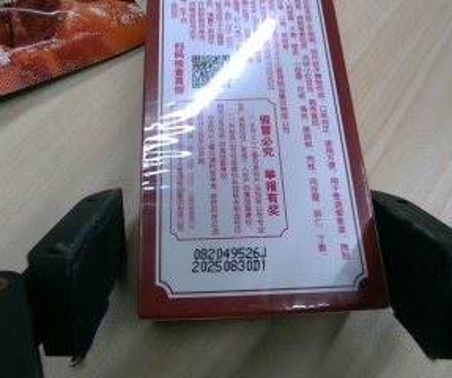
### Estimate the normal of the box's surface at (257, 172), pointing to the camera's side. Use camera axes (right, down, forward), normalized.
x=0.04, y=-0.31, z=-0.95

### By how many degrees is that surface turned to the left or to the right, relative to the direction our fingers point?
0°

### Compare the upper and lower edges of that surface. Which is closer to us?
Lower

